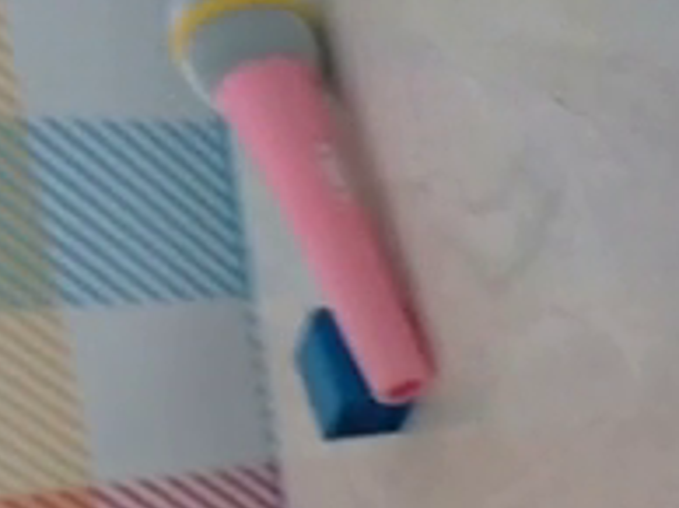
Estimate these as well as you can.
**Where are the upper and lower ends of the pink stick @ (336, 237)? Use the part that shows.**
(251, 62) and (414, 397)

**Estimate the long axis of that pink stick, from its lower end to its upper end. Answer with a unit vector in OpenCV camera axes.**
x=-0.37, y=-0.84, z=0.40

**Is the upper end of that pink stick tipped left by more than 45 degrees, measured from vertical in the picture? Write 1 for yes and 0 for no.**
0

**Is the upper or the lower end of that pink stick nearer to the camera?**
lower

